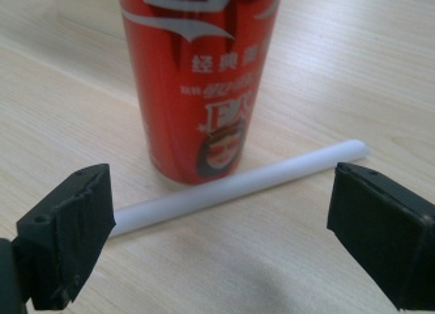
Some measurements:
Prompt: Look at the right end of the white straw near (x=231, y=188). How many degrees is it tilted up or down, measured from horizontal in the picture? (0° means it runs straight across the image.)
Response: 17 deg up

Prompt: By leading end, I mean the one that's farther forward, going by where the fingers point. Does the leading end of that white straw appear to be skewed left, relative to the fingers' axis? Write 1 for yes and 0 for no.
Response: 0

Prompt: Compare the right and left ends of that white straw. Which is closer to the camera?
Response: The left end

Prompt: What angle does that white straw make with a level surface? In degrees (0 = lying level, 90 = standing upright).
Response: 0 deg

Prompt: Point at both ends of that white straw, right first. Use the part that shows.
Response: (x=366, y=146) and (x=106, y=226)

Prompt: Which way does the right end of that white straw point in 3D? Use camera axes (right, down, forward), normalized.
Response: [0.92, -0.26, 0.28]

